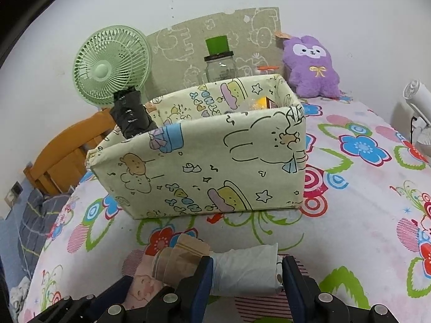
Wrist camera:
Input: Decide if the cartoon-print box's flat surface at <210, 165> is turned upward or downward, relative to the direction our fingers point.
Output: Down
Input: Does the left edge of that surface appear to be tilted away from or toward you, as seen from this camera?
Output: Away
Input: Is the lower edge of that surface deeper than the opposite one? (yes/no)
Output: Yes
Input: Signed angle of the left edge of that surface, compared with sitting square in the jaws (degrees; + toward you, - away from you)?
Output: -1
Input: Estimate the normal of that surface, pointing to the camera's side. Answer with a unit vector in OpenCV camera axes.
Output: x=-0.14, y=0.58, z=-0.80
